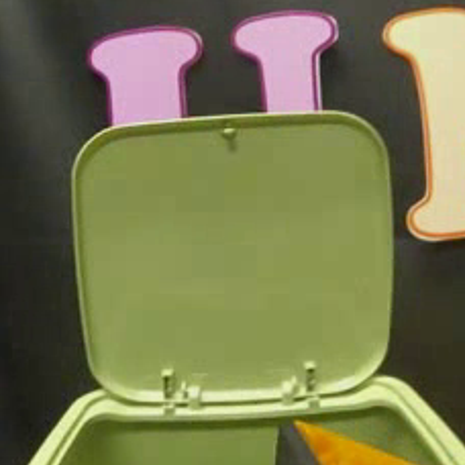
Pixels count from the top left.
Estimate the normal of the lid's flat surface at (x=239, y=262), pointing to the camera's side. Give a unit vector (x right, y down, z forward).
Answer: [0.02, 0.24, -0.97]
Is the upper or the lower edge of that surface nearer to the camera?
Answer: the upper edge
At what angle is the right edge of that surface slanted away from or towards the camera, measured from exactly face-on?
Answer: 2° away from the camera
